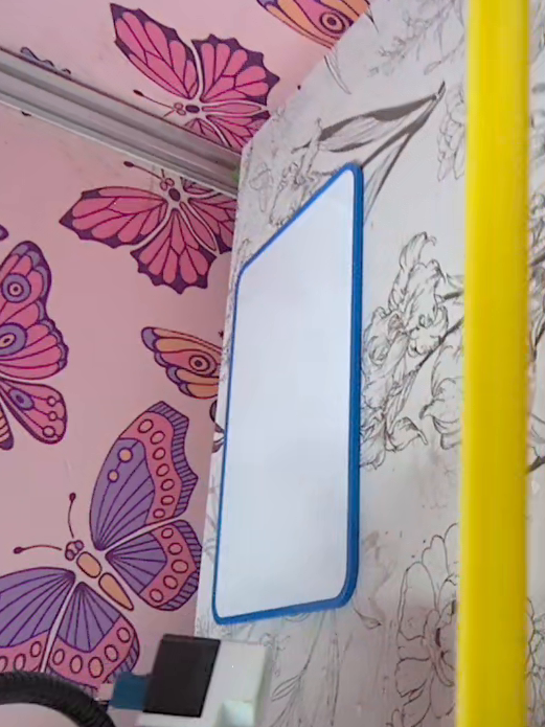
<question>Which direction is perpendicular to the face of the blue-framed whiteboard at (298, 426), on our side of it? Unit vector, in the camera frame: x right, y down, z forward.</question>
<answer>[-0.89, -0.21, -0.40]</answer>
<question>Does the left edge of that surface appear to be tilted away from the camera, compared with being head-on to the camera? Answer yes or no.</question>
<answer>yes</answer>
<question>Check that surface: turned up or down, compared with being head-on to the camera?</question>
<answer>up</answer>
